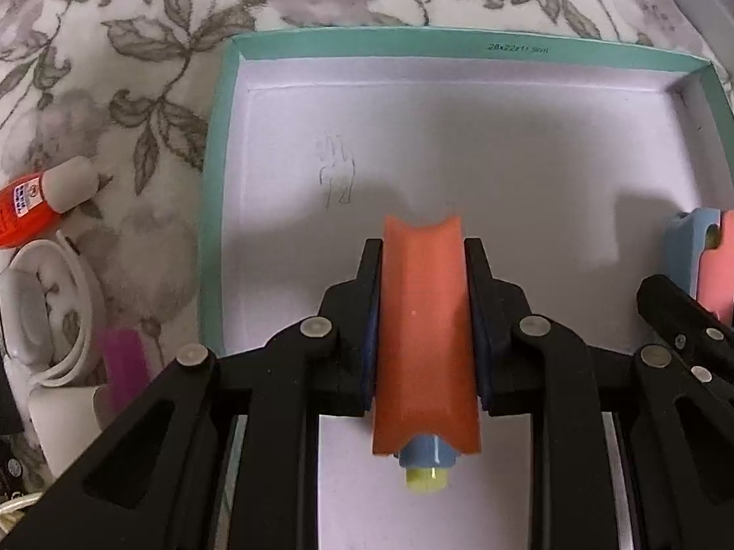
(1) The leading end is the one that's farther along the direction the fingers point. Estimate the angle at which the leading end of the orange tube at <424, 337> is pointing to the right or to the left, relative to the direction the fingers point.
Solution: 1° right
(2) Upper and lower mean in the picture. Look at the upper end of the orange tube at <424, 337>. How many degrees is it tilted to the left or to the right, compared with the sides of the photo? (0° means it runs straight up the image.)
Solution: 0°
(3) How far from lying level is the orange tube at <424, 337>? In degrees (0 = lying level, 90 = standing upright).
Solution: 27°
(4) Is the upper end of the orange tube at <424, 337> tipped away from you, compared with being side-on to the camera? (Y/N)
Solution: Y
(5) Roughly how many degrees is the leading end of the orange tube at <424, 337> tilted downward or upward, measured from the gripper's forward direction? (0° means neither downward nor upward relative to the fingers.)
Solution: 25° up
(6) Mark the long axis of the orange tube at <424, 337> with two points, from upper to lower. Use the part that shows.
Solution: <424, 217> and <424, 456>
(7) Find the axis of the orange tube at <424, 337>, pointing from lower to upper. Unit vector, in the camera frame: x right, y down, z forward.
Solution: x=0.09, y=-0.85, z=0.52
